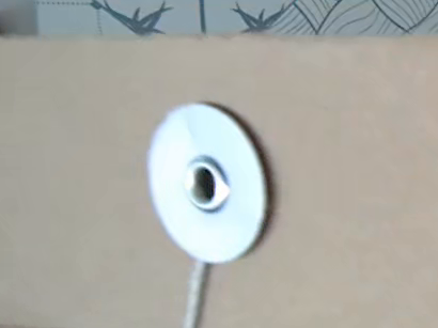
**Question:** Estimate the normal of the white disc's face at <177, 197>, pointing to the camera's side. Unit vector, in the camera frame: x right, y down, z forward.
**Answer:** [-0.79, 0.18, -0.59]

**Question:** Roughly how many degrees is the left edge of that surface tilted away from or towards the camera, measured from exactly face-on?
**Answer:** 55 degrees away.

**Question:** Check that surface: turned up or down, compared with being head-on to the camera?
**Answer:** Down.

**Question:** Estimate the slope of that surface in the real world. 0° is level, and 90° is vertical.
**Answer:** 47 degrees.

